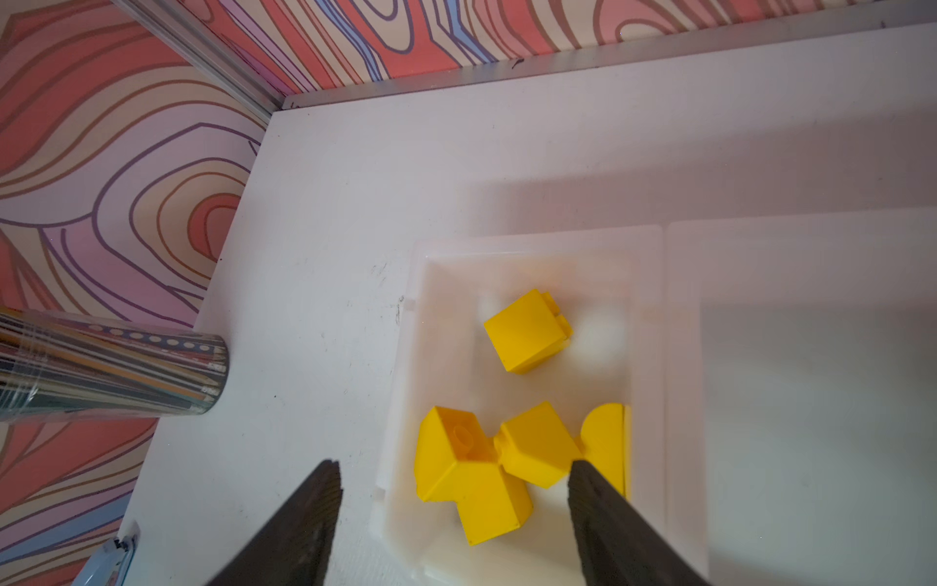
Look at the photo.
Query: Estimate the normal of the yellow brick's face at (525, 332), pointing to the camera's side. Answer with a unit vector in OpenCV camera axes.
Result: x=-0.41, y=-0.25, z=-0.88
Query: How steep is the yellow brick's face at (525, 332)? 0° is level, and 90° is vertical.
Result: 1 degree
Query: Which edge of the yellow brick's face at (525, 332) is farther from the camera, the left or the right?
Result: the left edge
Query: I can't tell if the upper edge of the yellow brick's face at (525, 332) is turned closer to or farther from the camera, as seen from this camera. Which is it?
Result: farther
